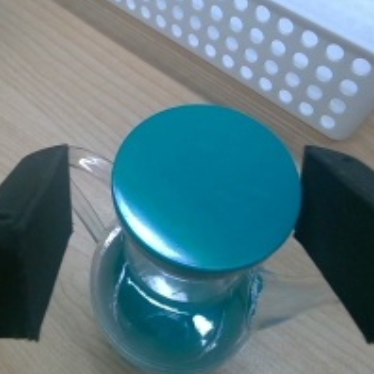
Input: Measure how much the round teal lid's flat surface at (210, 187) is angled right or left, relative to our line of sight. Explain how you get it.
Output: Normal (right, down, forward): x=0.10, y=-0.47, z=-0.88
Result: right by 9°
